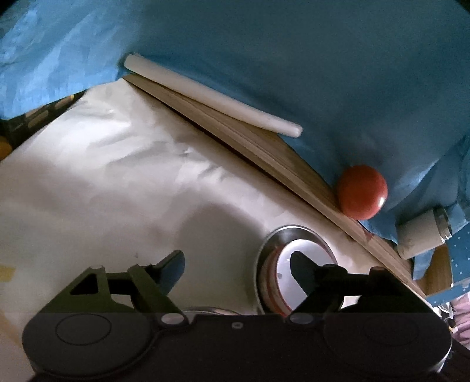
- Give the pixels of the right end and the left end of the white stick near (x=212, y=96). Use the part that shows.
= (x=296, y=140) and (x=123, y=63)
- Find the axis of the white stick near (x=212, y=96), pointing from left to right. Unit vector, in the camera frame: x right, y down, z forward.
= (0.89, 0.37, 0.28)
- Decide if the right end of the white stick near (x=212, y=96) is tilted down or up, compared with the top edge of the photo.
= Down.
